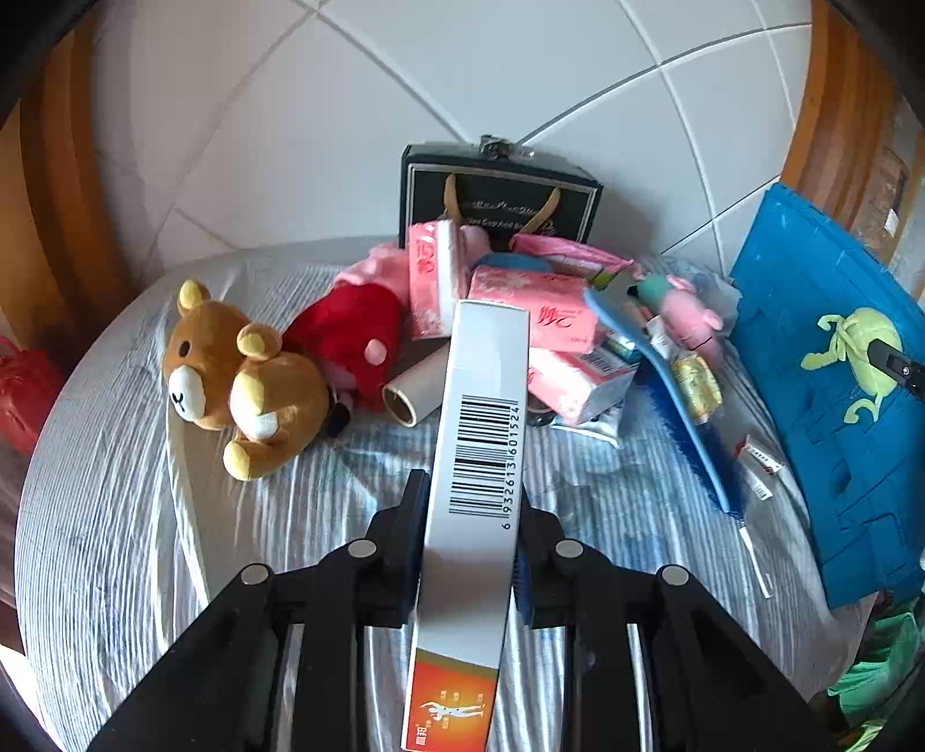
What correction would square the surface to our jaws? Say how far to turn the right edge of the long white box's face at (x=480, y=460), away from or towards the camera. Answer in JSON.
{"turn": "towards", "degrees": 2}

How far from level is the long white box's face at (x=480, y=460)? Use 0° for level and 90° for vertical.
25°

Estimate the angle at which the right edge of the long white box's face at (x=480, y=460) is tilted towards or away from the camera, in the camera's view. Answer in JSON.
{"direction": "away", "degrees": 5}

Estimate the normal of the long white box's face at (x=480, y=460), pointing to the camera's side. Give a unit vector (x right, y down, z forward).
[0.04, -0.31, -0.95]

